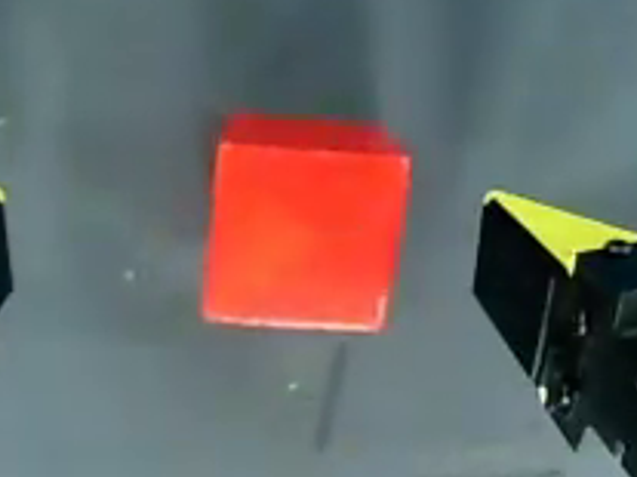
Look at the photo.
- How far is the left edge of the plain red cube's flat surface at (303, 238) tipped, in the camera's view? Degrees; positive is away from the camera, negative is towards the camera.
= -4
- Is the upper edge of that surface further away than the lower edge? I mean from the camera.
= no
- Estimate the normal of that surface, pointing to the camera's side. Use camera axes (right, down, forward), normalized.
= (0.09, 0.35, -0.93)
